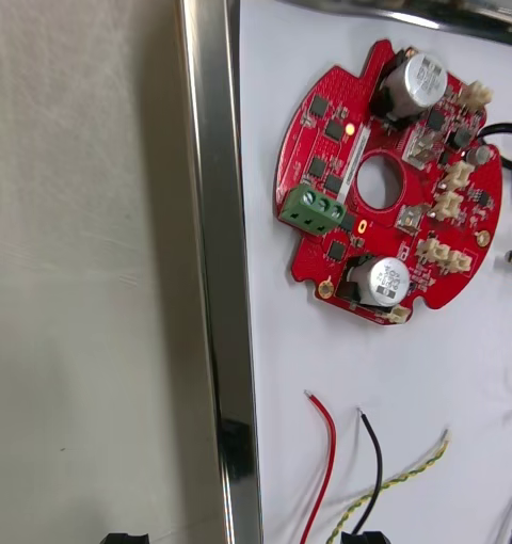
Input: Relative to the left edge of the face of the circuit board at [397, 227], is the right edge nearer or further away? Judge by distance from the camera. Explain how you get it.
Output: Normal (right, down, forward): x=0.32, y=0.01, z=-0.95
Result: Further away
